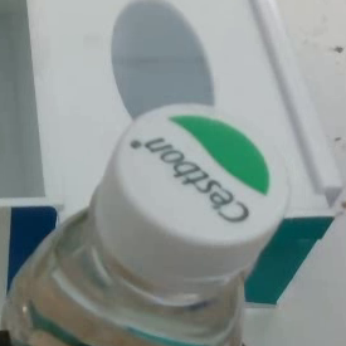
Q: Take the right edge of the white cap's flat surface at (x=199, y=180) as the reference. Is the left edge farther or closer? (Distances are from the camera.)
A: closer
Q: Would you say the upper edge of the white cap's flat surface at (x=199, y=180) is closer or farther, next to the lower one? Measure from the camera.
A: farther
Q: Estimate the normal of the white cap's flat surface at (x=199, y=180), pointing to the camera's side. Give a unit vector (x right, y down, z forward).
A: (0.21, -0.67, -0.71)
